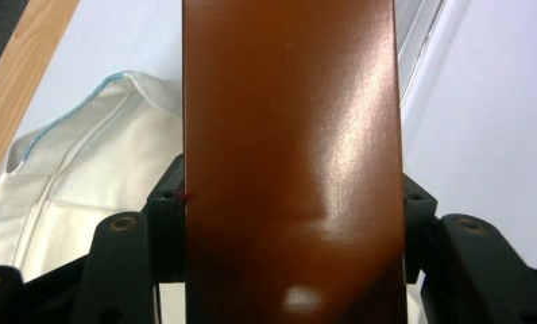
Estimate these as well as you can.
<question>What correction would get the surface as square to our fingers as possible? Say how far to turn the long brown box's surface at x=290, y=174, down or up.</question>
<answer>Turn it 20 degrees down</answer>
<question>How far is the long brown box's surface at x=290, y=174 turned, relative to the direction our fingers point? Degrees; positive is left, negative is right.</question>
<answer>2</answer>
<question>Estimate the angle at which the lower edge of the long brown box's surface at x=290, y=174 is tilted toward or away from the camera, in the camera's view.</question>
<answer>0 degrees</answer>
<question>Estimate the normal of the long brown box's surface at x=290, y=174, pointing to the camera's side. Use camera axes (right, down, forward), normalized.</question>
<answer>x=0.03, y=-0.05, z=-1.00</answer>
